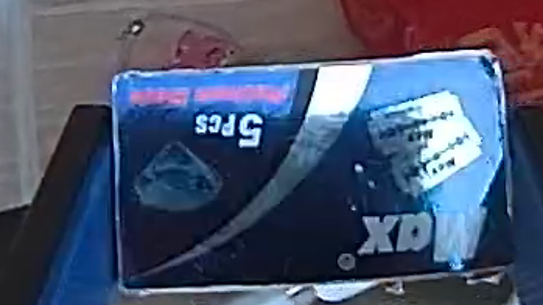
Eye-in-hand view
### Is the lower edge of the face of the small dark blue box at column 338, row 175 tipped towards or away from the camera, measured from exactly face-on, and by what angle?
Away by 1°

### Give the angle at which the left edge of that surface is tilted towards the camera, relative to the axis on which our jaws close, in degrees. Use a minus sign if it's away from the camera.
0

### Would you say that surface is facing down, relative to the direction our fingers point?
No

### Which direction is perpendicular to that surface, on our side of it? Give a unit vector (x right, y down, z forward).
(-0.03, 0.00, -1.00)

